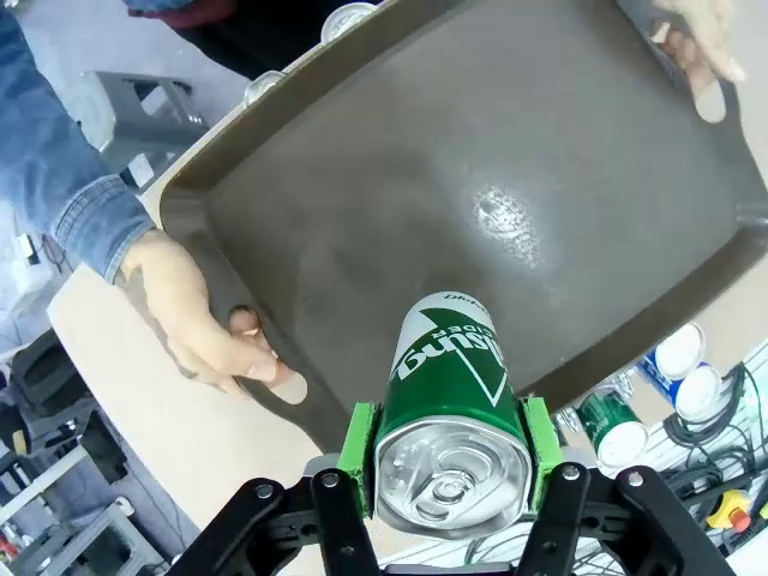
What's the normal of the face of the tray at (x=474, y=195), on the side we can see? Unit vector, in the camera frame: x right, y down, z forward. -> [-0.12, 0.21, -0.97]
